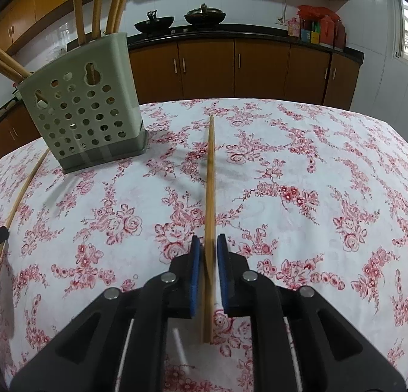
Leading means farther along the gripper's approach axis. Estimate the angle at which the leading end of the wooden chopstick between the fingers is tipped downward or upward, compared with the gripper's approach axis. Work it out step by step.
Ends: upper (211, 114); lower (207, 342)
Axis, lower to upper (right, down, forward): [0.04, -0.76, 0.65]
Fingers: [0.02, -0.25, 0.97]
Result: 35° up
